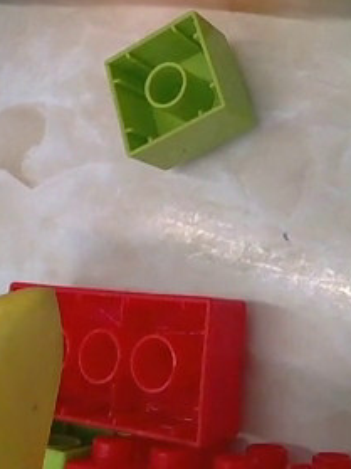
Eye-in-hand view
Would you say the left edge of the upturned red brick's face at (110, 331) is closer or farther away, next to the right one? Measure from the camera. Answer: farther away
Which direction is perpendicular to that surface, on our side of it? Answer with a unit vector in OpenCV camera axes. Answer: [-0.49, -0.13, -0.86]
